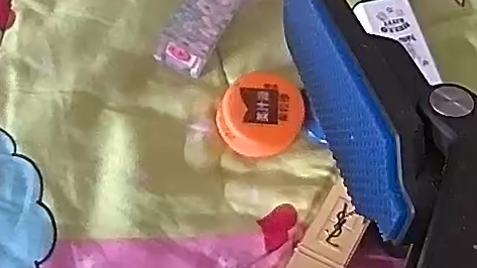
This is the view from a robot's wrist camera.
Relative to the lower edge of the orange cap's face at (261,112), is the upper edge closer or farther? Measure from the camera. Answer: Farther
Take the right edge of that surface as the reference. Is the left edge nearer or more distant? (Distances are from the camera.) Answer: Nearer
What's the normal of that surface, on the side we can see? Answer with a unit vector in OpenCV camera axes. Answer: [0.21, -0.31, -0.93]
